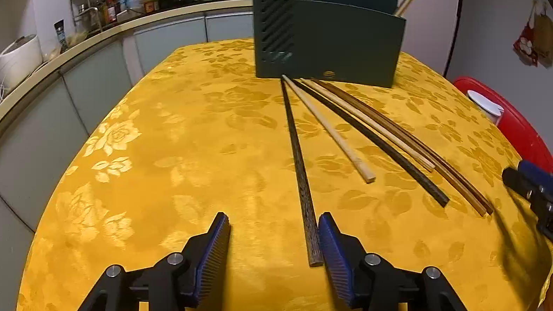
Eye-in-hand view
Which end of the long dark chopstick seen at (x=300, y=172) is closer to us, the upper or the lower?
lower
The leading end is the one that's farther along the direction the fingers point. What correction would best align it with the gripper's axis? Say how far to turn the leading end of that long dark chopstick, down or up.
turn it 29° down
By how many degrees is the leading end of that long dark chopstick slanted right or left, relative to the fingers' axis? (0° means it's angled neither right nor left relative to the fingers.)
2° left
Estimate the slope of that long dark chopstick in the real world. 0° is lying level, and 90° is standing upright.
0°
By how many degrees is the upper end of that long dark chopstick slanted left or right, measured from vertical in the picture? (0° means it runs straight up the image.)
10° left
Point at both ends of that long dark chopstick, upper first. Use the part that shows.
(x=281, y=78) and (x=316, y=266)
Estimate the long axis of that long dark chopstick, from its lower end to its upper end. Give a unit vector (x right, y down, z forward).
(-0.06, -0.67, 0.74)
